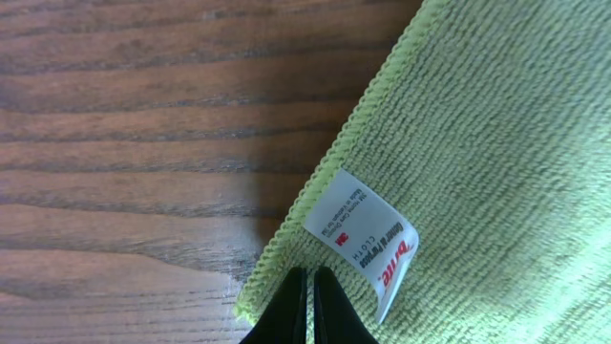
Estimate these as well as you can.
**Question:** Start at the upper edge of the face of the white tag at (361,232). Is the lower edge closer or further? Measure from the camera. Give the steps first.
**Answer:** Normal (right, down, forward): x=-0.16, y=0.08, z=-0.98
Result: Further

